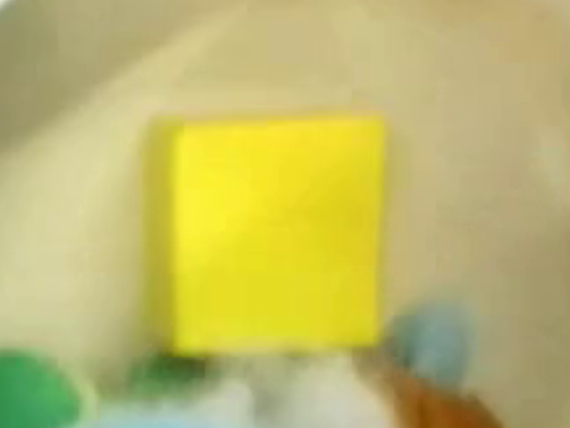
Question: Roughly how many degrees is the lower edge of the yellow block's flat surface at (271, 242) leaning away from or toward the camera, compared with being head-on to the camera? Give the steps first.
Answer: Normal (right, down, forward): (0.16, -0.05, -0.99)
Result: 2 deg toward

